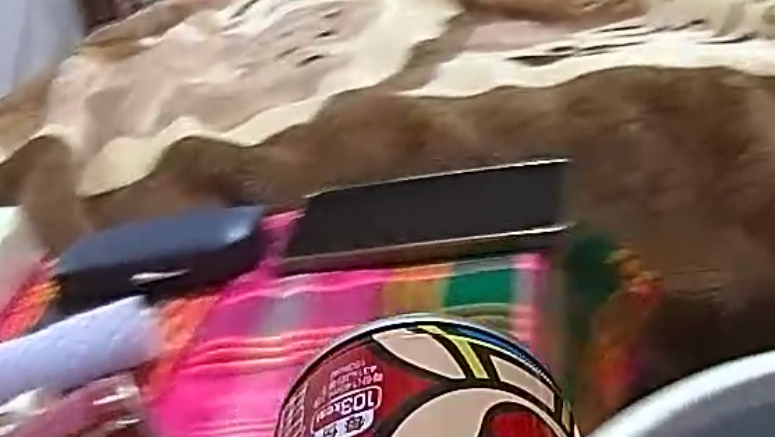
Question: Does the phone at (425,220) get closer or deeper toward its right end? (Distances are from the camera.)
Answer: Closer.

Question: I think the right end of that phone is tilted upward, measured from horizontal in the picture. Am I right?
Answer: Yes.

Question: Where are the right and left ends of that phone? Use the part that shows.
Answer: (575,199) and (275,243)

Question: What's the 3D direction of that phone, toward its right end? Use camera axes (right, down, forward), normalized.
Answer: x=0.96, y=-0.15, z=-0.25

